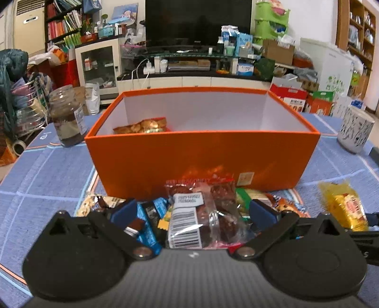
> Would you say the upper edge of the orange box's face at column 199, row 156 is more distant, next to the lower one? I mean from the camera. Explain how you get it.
Normal (right, down, forward): [0.07, 0.61, -0.79]
Result: no
